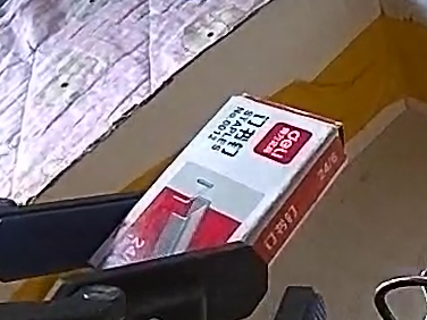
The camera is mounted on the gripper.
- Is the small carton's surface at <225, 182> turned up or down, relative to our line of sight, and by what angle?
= up by 41°
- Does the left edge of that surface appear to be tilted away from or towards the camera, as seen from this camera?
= away from the camera
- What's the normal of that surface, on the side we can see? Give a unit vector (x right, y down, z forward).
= x=-0.34, y=-0.65, z=-0.68
